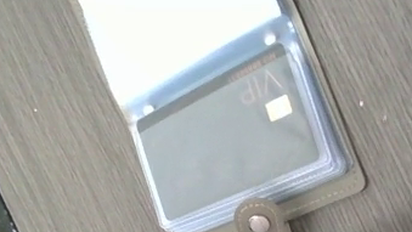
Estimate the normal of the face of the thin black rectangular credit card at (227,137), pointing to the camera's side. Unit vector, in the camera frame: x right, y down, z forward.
[-0.50, -0.08, -0.86]
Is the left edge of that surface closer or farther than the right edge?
farther
